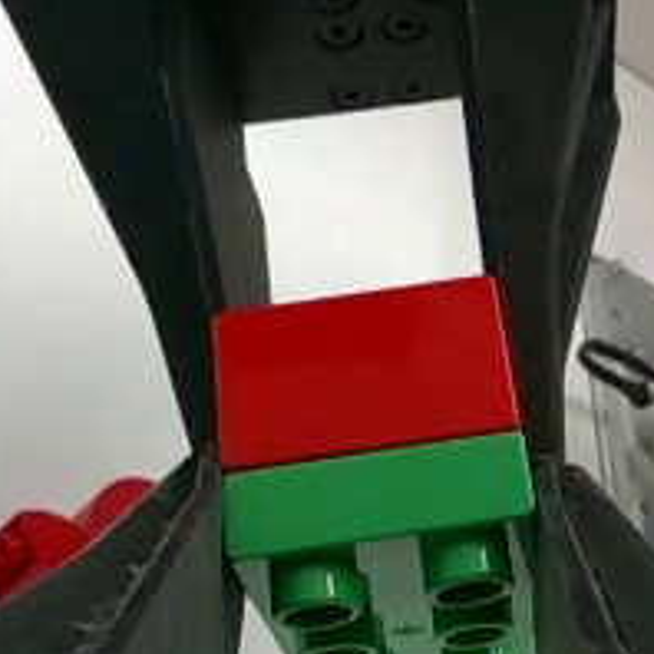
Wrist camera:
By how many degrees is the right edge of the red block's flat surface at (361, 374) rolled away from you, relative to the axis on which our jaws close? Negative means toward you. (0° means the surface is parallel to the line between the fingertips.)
-3

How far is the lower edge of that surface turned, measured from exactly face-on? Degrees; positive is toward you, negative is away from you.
29

